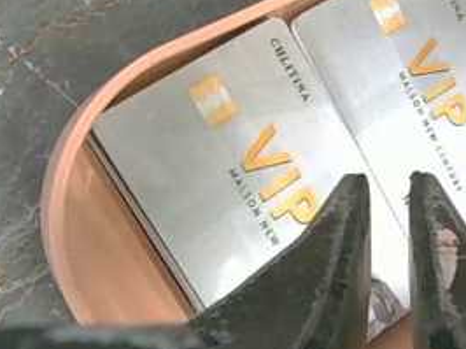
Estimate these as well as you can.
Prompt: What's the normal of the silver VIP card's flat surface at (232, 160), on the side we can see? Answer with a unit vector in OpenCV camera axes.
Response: (0.31, -0.01, -0.95)

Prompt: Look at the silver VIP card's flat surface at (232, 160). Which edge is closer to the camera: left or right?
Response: the left edge

